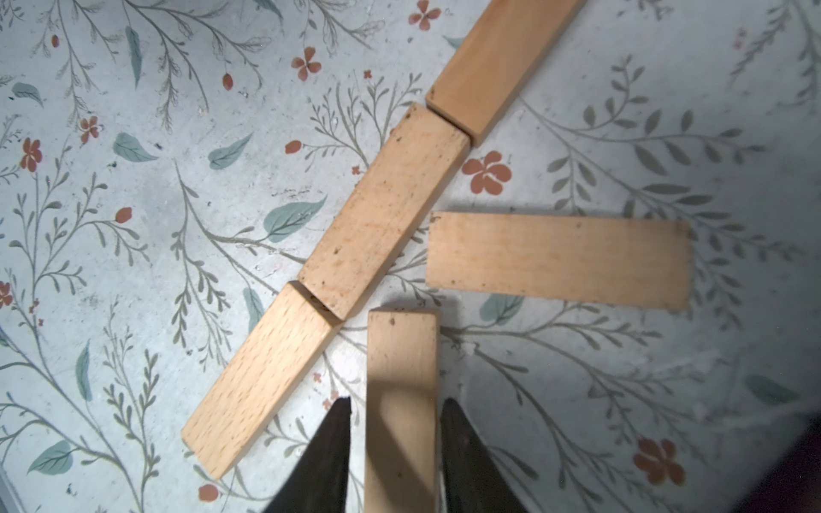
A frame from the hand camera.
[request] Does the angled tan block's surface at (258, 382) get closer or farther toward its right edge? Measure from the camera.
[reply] closer
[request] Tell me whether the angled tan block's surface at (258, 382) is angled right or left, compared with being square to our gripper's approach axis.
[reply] left
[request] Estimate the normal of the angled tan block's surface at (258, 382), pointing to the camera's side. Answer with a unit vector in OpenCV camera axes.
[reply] x=-0.16, y=-0.05, z=-0.99
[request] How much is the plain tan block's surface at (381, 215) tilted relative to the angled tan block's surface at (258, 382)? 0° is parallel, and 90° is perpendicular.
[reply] 0 degrees
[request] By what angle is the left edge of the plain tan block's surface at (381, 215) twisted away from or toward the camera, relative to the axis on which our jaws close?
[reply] 12 degrees away
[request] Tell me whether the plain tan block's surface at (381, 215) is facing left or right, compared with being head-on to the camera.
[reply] left
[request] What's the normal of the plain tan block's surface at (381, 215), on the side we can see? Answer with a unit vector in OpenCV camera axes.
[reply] x=-0.16, y=-0.04, z=-0.99
